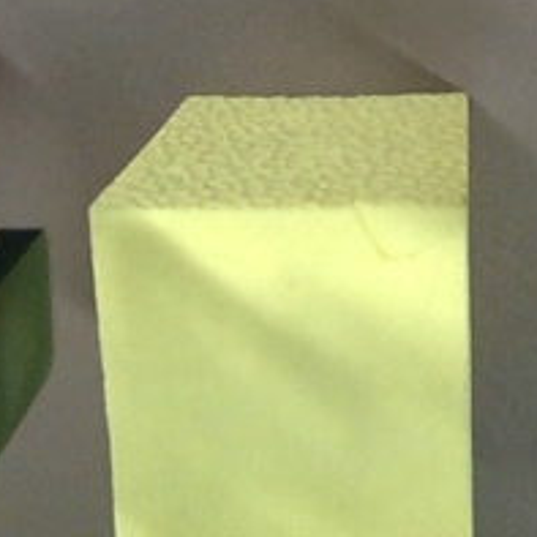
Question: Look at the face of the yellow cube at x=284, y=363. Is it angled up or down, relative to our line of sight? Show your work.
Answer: Normal (right, down, forward): [-0.18, 0.42, -0.89]
Result: down

